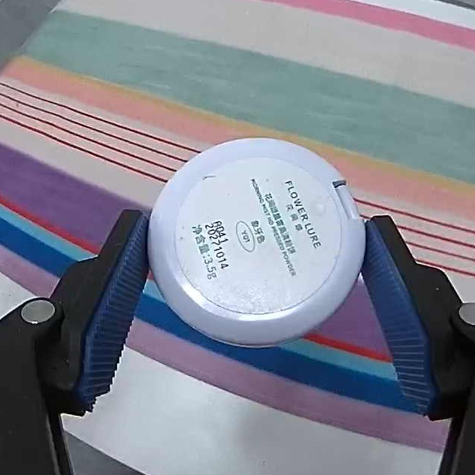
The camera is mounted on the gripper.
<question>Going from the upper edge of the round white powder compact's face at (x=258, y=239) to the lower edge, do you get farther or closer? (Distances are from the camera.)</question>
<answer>Closer.</answer>
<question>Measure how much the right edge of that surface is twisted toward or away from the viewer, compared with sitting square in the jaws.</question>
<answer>1° away.</answer>
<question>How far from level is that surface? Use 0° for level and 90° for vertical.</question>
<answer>7°.</answer>
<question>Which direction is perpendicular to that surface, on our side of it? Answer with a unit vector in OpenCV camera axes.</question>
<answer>x=-0.01, y=-0.28, z=-0.96</answer>
